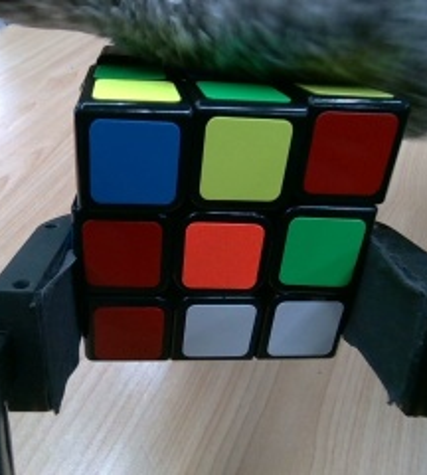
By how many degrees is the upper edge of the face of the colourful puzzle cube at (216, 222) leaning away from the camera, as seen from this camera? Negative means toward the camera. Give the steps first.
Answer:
Normal (right, down, forward): [0.15, 0.44, -0.88]
Result: -25
